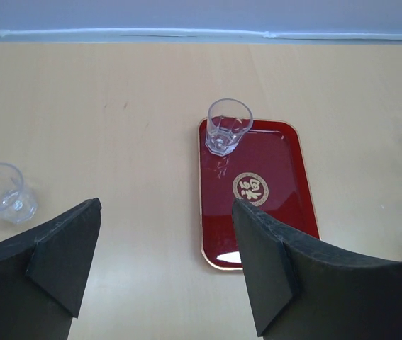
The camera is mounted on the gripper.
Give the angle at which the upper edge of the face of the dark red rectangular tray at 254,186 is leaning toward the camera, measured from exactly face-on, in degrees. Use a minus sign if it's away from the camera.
-25
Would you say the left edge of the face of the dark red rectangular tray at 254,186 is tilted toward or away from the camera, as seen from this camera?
Toward.
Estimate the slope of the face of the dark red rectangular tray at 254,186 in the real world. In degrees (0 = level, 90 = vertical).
0°.
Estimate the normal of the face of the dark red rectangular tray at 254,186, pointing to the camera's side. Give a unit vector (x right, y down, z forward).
x=0.16, y=-0.45, z=-0.88
